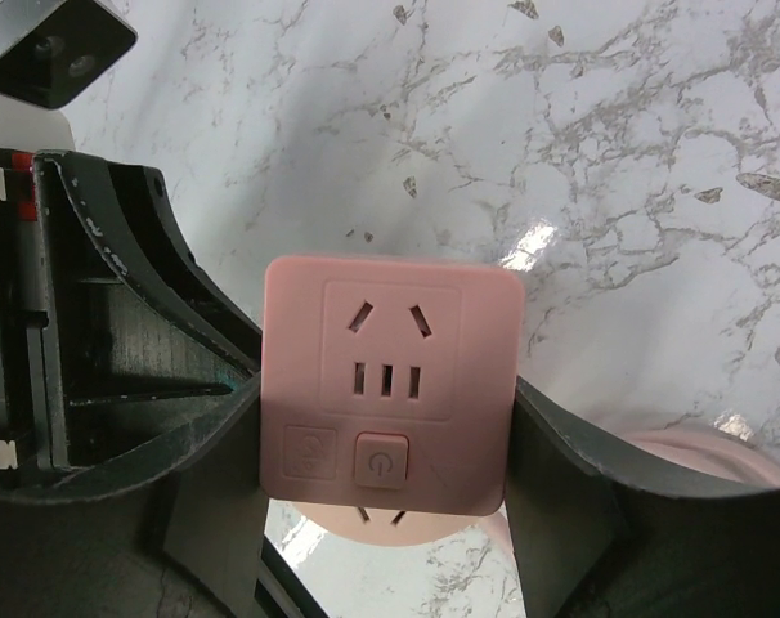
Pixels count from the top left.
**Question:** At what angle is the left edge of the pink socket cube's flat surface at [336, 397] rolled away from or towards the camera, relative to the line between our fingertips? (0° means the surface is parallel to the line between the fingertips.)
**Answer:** 2° away from the camera

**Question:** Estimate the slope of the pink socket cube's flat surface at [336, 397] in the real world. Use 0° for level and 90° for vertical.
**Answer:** 26°

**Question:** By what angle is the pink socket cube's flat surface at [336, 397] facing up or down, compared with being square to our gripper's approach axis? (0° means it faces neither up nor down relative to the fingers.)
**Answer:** 45° up

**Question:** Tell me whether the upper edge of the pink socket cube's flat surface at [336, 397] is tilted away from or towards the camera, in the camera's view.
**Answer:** towards the camera

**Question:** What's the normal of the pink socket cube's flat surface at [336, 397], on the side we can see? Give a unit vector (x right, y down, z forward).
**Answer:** [-0.05, 0.08, -1.00]

